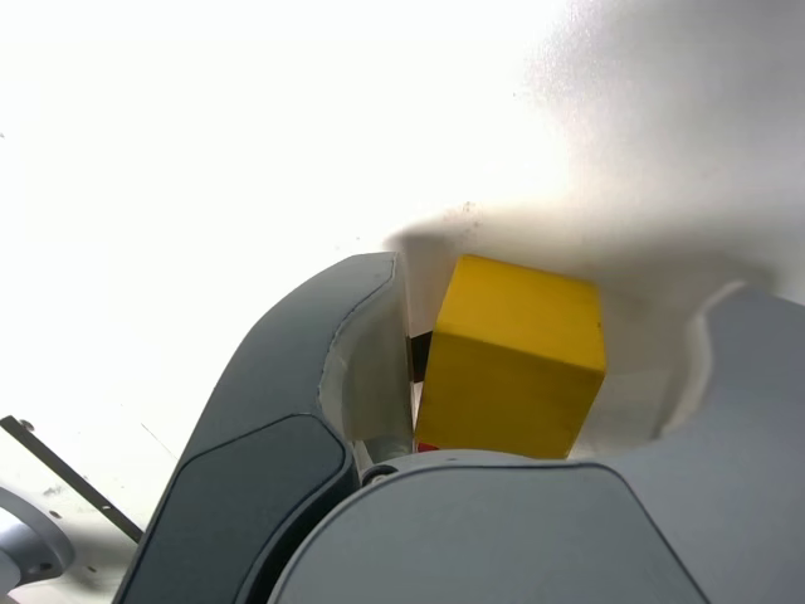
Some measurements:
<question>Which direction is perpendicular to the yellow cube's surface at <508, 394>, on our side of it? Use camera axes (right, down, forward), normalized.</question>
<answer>(-0.26, 0.45, -0.85)</answer>
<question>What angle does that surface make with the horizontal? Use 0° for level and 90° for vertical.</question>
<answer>5°</answer>
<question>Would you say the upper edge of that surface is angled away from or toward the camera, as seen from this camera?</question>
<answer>Toward the camera</answer>
